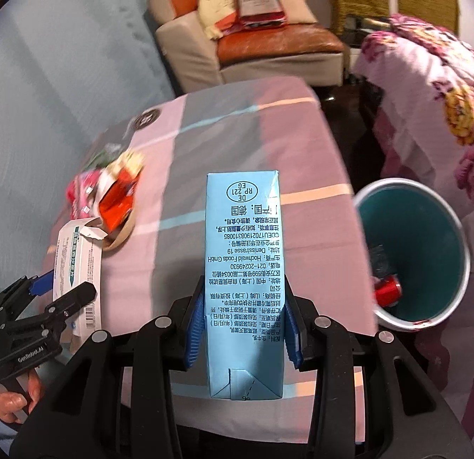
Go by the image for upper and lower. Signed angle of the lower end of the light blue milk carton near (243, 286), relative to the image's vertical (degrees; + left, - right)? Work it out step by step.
Ends: lower (241, 401); upper (245, 170)
Result: 1
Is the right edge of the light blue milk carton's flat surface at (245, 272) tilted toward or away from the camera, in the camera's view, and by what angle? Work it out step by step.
Normal (right, down, forward): (-0.13, -0.18, -0.97)
Result: toward the camera by 5°
